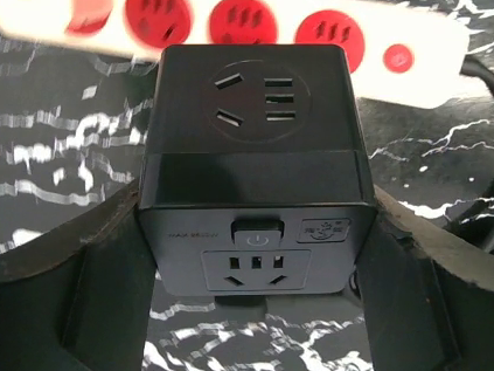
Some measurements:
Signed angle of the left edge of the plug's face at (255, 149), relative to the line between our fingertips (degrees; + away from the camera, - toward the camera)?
-1
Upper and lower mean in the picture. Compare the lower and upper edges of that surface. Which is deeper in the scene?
upper
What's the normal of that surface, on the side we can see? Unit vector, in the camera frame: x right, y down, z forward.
(-0.01, -0.52, -0.86)
